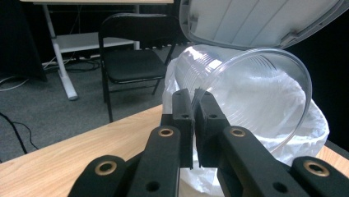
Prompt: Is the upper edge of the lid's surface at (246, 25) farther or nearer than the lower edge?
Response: Nearer.

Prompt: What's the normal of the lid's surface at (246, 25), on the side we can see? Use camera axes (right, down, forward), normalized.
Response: (-0.10, 0.95, -0.31)

